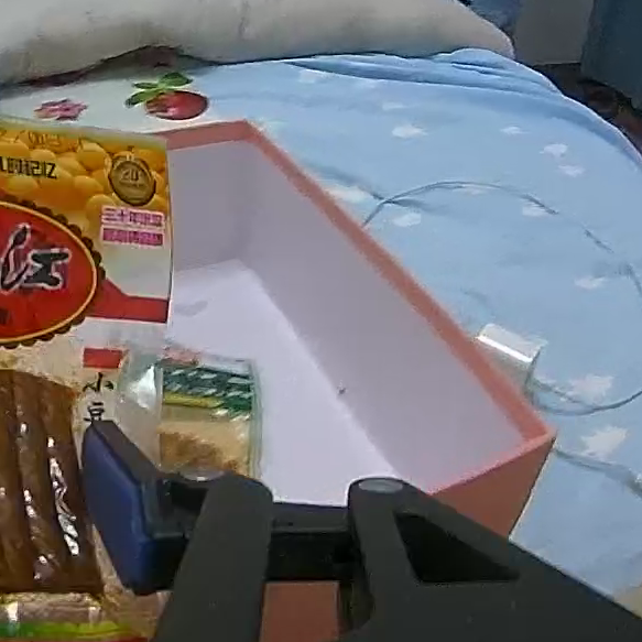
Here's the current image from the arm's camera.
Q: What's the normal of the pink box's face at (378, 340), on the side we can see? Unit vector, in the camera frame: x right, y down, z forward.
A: x=-0.88, y=0.21, z=-0.43
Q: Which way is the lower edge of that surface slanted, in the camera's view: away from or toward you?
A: away
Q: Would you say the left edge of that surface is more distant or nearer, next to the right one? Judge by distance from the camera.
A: more distant
